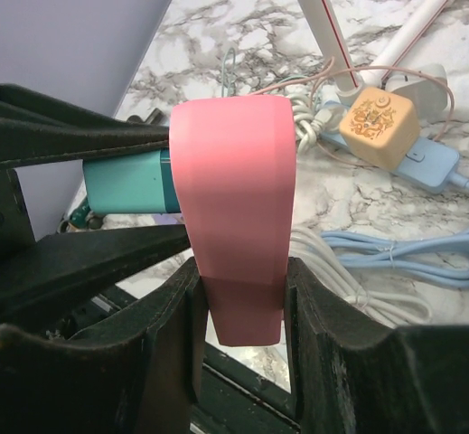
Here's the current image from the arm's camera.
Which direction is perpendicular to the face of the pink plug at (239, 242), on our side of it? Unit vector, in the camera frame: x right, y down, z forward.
(0.00, 0.77, -0.63)
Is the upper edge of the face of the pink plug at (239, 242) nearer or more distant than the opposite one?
nearer
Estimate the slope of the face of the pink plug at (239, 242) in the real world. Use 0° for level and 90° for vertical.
74°
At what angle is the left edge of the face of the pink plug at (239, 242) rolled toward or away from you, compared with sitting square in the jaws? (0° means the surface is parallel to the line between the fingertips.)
2° toward
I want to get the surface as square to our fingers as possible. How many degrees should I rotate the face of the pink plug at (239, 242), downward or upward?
turn it 1° up
